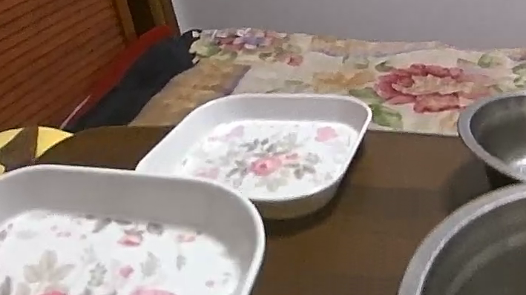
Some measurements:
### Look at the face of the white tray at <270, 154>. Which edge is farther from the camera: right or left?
the left edge

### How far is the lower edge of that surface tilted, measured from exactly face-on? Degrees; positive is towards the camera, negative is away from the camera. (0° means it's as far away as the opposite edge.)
61

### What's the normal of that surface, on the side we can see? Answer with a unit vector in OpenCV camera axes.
(-0.18, -0.87, -0.46)

